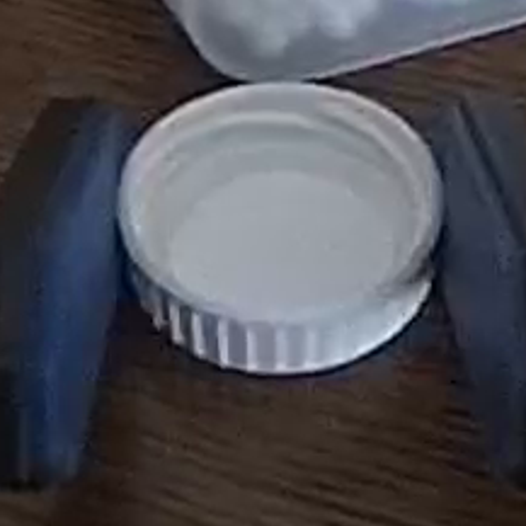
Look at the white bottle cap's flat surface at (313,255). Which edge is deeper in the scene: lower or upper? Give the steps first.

Normal (right, down, forward): [-0.02, -0.39, -0.92]
Result: Upper.

